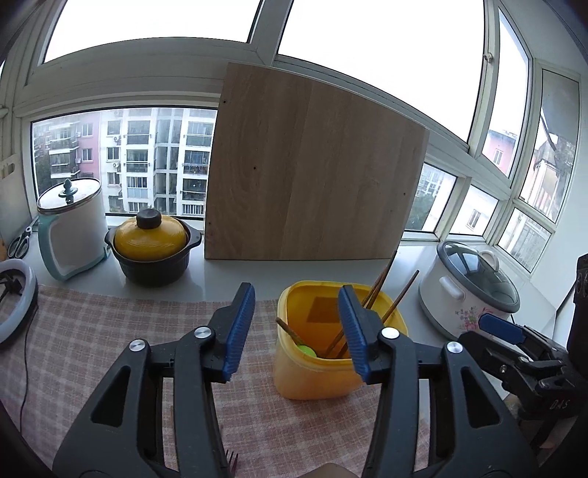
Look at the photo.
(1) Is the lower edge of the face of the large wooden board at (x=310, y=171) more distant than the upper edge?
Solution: yes
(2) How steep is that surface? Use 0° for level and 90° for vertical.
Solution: 83°
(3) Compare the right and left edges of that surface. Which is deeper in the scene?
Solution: the right edge
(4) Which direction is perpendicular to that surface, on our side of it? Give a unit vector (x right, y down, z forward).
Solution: x=0.31, y=0.43, z=-0.85
